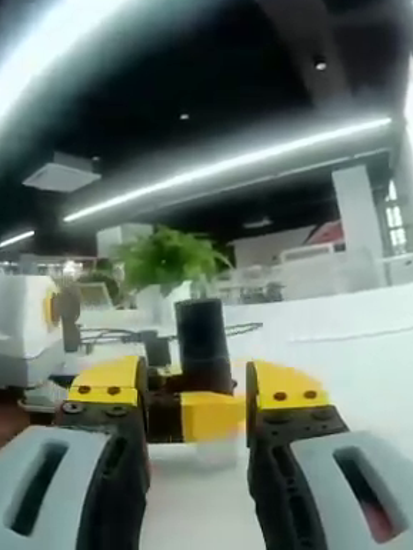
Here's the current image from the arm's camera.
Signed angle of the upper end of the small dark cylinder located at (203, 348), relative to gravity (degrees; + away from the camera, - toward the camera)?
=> 6
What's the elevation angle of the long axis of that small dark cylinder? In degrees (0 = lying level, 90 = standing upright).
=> 84 degrees
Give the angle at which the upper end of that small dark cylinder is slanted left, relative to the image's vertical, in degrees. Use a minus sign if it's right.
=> 6
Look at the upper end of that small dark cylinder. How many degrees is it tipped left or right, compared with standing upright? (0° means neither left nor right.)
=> right by 1 degree
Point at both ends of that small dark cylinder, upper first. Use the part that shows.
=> (197, 299) and (208, 397)
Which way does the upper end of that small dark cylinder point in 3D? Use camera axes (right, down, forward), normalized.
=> (-0.10, -0.99, 0.06)
